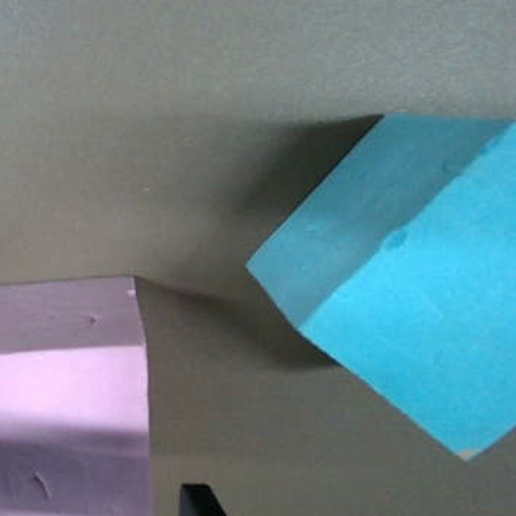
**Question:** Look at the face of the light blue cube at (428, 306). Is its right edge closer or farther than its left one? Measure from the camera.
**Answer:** farther

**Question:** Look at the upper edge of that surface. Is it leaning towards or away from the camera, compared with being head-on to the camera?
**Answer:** towards the camera

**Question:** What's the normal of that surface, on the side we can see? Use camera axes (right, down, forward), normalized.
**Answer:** [0.21, 0.26, -0.94]

